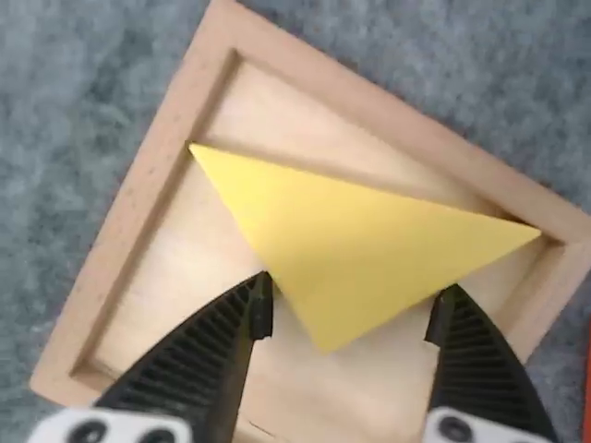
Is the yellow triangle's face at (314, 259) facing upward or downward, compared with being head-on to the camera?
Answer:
down
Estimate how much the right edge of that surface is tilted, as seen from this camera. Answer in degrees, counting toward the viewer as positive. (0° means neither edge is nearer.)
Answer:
9
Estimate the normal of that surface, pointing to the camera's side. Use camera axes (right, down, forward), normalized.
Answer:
(-0.20, 0.23, -0.95)
